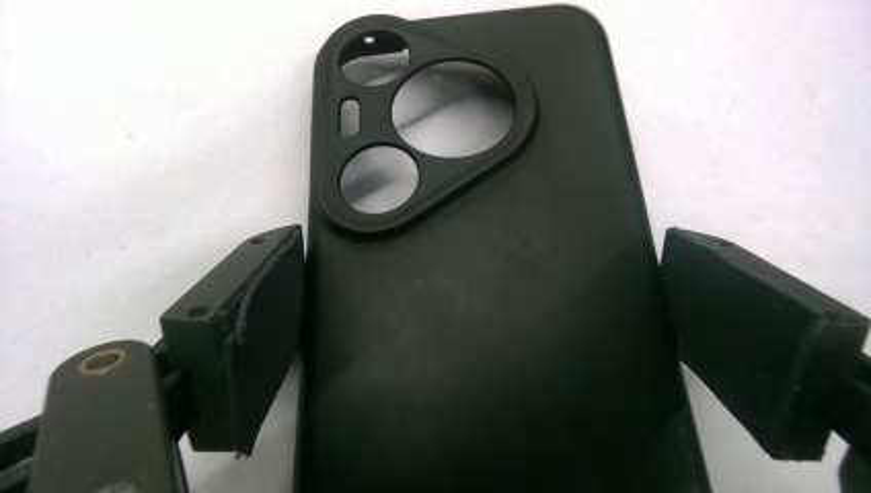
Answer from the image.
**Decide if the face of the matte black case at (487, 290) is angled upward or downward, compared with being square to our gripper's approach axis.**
upward

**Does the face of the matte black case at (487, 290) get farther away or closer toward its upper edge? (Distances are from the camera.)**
farther away

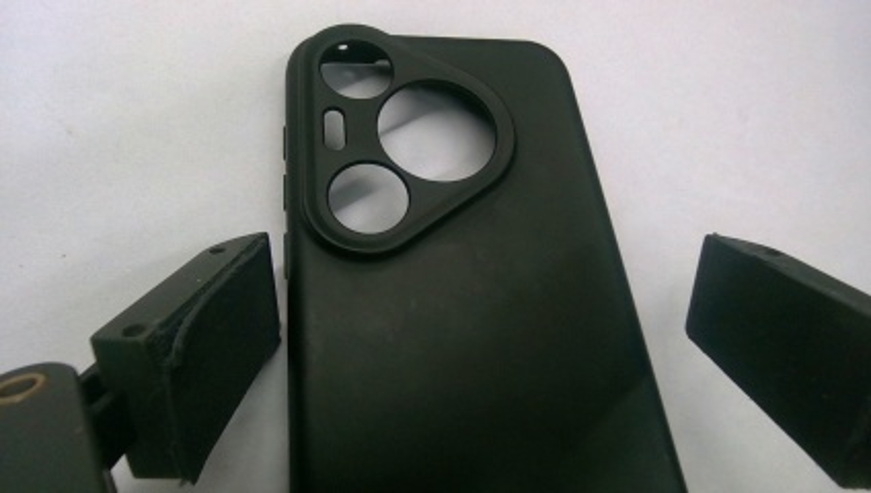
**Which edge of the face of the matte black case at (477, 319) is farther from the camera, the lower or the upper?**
the upper edge

